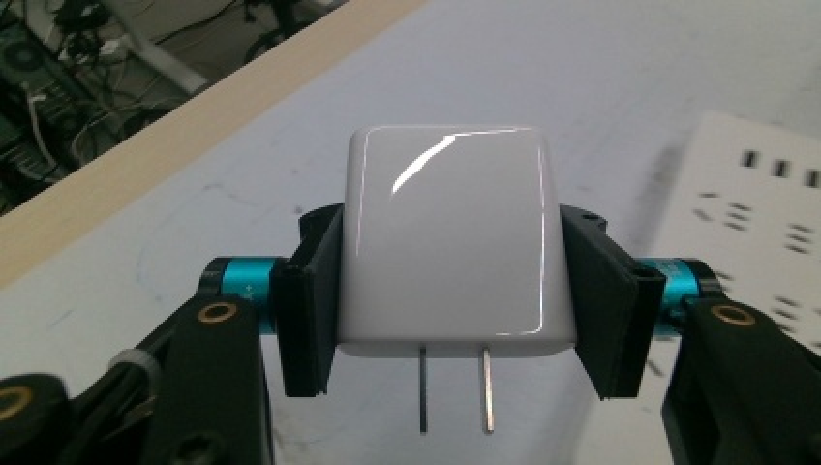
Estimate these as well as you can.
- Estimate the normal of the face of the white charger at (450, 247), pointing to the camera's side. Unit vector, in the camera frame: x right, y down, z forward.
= [-0.03, -0.36, -0.93]
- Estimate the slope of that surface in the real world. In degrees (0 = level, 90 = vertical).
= 12°
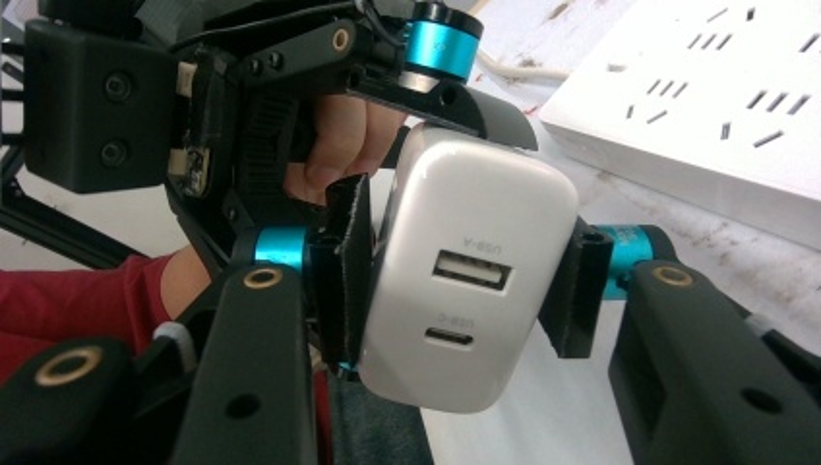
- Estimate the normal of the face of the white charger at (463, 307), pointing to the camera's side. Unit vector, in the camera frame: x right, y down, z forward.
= [-0.01, 0.27, -0.96]
